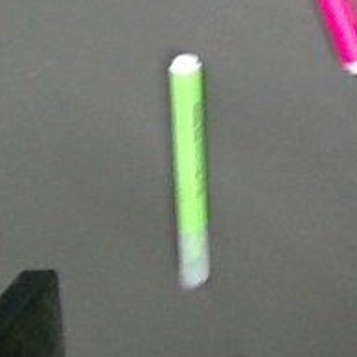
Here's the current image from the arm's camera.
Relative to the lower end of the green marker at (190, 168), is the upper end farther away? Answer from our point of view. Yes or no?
no

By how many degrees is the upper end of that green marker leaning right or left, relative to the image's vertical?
left by 2°

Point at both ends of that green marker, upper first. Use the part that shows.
(186, 54) and (194, 289)

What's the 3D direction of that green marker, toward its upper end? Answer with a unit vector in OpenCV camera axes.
[-0.05, -0.89, -0.45]

